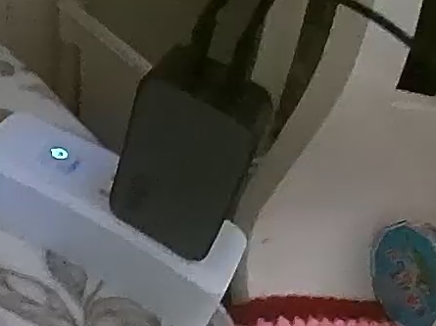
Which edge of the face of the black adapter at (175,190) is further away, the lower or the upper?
The lower edge.
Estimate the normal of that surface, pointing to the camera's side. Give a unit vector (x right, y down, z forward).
(-0.24, 0.48, -0.84)
